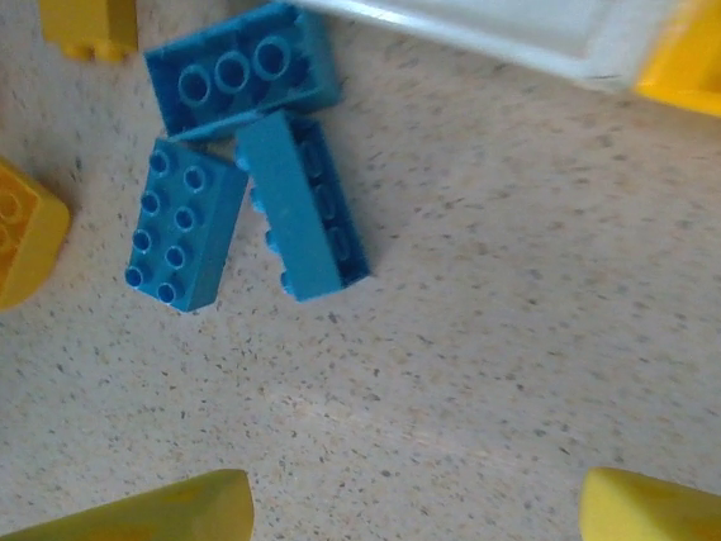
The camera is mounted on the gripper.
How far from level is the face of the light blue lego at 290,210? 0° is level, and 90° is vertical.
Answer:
1°
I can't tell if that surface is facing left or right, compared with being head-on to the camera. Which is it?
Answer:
left
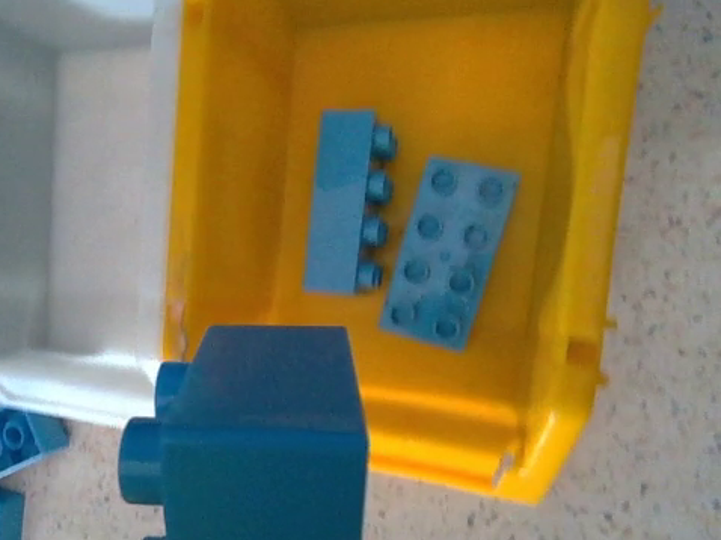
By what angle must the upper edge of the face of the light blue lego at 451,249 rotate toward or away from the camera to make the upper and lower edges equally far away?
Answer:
turn it 3° toward the camera
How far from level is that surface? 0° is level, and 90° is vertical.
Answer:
3°
